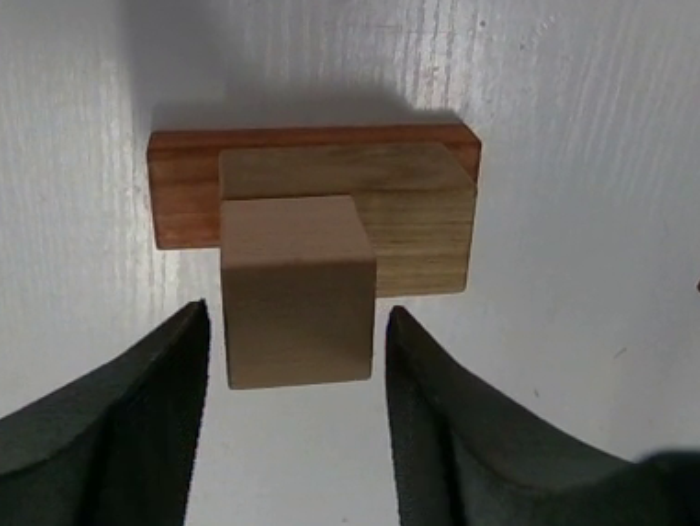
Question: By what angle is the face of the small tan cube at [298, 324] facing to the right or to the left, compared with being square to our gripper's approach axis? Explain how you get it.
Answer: Normal (right, down, forward): [0.15, 0.47, -0.87]
Fingers: [-0.01, -0.80, 0.60]
Result: 8 degrees to the right.

